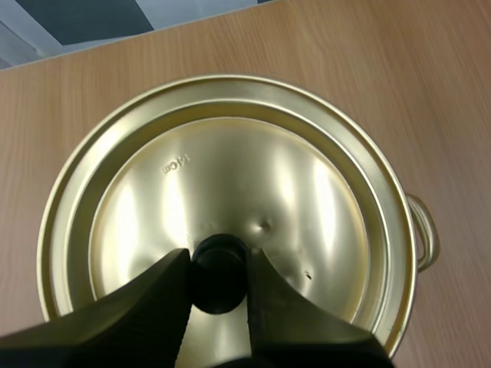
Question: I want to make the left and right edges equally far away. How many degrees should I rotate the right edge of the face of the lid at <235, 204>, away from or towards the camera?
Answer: turn it away from the camera by 5 degrees

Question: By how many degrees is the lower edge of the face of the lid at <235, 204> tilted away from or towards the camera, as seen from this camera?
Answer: 0 degrees

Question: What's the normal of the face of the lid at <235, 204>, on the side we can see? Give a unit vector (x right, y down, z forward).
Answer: x=-0.06, y=-0.06, z=-1.00

